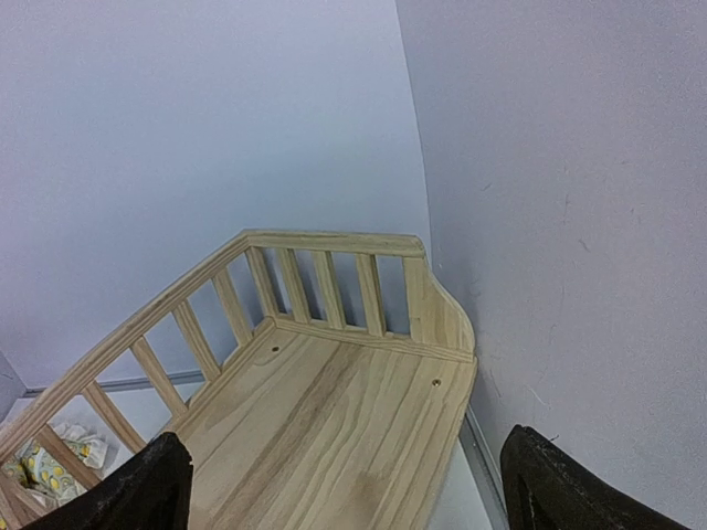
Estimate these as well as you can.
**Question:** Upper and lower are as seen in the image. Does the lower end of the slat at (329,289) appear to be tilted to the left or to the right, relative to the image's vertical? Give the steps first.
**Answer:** Ends: lower (339,329); upper (320,249)
Result: Right

